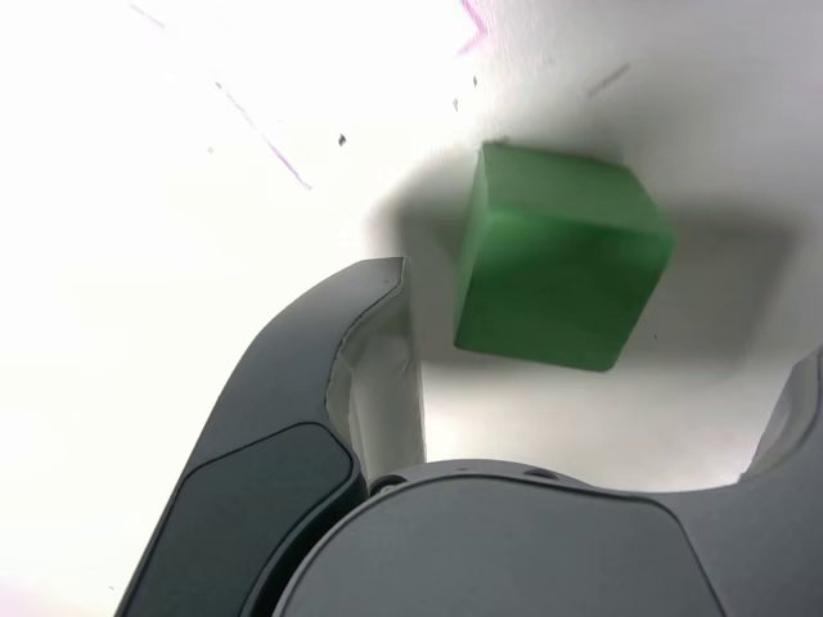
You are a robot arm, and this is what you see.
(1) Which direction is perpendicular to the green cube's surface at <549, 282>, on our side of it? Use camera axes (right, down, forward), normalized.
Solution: x=-0.14, y=0.47, z=-0.87
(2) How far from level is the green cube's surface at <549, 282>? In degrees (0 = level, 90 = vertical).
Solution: 9 degrees
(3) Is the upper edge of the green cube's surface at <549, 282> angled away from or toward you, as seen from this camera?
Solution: toward
